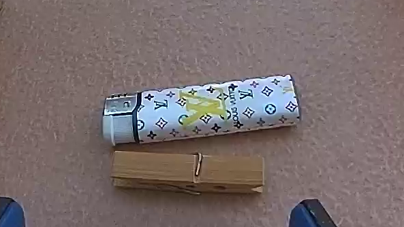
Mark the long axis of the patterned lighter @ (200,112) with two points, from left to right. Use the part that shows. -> (102,127) and (298,97)
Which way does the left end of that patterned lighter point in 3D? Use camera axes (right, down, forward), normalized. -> x=-0.99, y=0.15, z=0.01
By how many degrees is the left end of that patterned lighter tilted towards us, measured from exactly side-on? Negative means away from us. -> -1
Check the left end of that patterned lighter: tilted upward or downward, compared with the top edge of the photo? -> down
